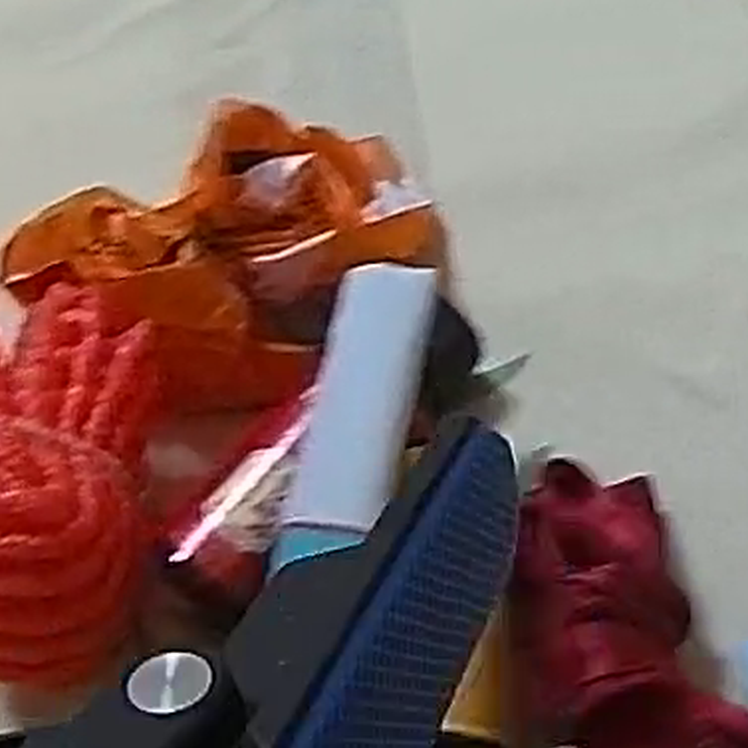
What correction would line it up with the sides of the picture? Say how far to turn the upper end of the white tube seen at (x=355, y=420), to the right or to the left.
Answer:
turn it 16° left
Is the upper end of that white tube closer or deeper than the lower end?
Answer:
deeper
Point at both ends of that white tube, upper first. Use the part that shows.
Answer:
(x=405, y=262) and (x=311, y=579)
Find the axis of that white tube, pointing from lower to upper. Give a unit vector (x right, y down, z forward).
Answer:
x=0.30, y=-0.90, z=0.33
